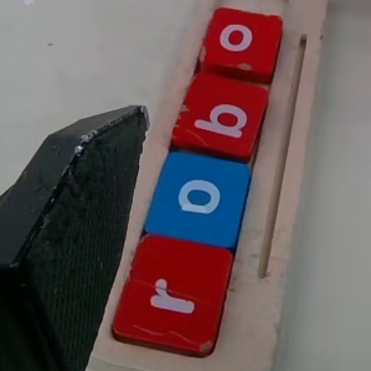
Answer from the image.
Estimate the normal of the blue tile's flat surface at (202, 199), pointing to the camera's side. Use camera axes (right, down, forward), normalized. x=-0.10, y=-0.41, z=-0.91
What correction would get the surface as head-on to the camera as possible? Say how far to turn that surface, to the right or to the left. turn it 4° right
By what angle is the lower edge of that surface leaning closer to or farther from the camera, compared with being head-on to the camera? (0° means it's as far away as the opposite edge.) 23° closer
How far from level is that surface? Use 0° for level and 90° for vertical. 2°
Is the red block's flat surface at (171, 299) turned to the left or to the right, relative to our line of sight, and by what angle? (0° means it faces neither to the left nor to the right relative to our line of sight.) 8° left
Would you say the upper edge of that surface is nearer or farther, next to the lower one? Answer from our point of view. farther
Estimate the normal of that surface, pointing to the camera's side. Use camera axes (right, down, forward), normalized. x=-0.11, y=-0.39, z=-0.92
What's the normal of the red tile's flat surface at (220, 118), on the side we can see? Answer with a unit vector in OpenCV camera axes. x=-0.09, y=-0.37, z=-0.92
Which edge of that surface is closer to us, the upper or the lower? lower
